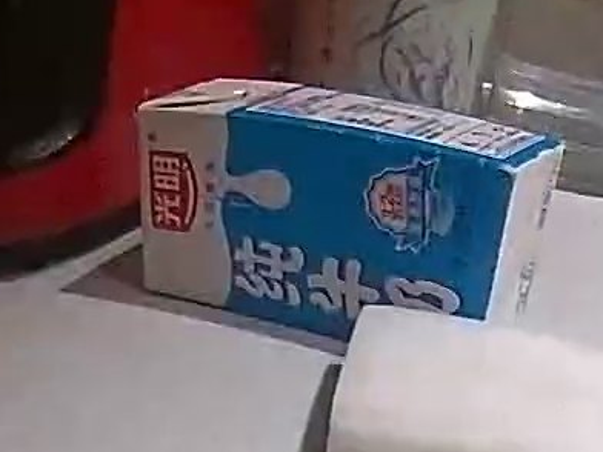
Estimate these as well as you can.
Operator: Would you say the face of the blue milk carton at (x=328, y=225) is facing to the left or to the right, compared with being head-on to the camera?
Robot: to the left
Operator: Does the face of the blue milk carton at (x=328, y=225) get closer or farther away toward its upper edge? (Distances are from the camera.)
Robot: closer
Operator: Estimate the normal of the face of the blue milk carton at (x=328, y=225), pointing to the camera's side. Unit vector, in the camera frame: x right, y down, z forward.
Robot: x=-0.50, y=0.31, z=-0.81
